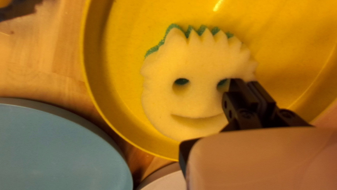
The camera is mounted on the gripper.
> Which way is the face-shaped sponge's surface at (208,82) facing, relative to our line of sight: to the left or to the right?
right
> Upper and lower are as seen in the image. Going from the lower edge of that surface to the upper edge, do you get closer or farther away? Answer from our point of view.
closer
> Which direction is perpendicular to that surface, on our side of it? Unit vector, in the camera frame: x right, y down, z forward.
[0.08, 0.43, -0.90]
